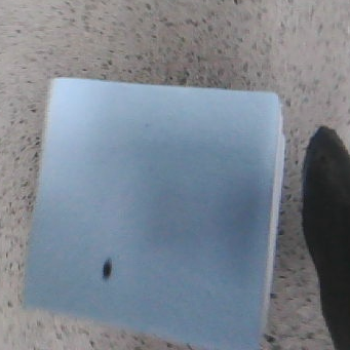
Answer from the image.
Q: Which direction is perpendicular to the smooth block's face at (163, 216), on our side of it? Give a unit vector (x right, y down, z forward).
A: x=-0.20, y=0.02, z=-0.98
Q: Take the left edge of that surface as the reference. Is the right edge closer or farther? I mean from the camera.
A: Closer
